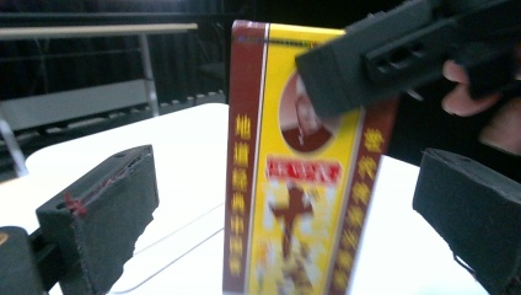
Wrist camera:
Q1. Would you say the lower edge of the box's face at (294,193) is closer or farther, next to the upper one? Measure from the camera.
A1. Farther

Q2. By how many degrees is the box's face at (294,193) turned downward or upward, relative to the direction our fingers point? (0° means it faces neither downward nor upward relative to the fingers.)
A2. 1 degree down

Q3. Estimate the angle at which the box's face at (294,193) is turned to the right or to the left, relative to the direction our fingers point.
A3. 8 degrees left

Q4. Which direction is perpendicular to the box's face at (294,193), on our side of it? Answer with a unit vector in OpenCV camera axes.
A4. x=-0.14, y=0.32, z=-0.94

